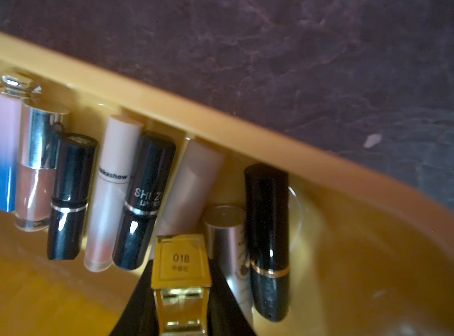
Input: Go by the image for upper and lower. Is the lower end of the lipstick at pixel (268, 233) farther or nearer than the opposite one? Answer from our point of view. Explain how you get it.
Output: Ends: lower (272, 321); upper (264, 163)
Axis, upper to lower (right, down, forward): x=0.09, y=0.96, z=0.27
Result: farther
